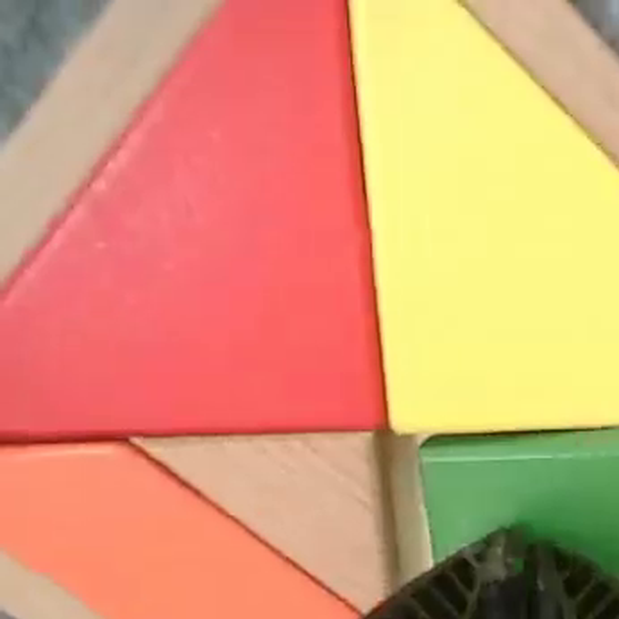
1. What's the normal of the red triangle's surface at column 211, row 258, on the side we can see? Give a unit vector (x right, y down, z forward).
x=-0.24, y=0.18, z=-0.96
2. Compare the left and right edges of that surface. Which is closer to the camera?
The right edge
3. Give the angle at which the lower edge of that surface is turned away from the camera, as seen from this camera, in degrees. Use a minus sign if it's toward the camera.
8
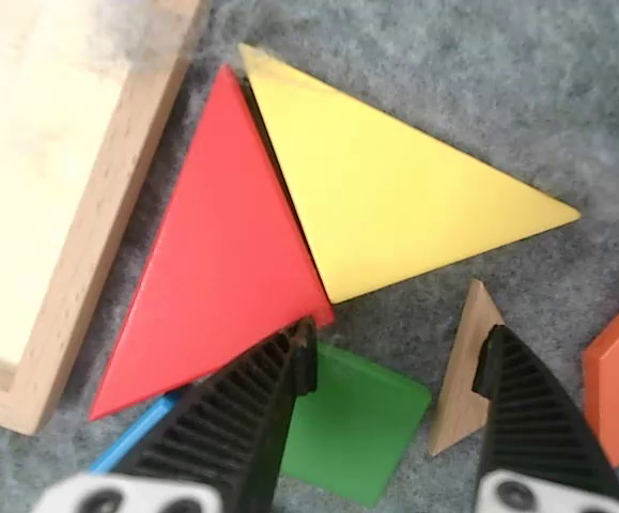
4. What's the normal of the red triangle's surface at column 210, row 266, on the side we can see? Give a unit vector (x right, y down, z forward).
x=0.02, y=0.12, z=-0.99
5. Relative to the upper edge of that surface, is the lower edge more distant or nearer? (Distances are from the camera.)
More distant
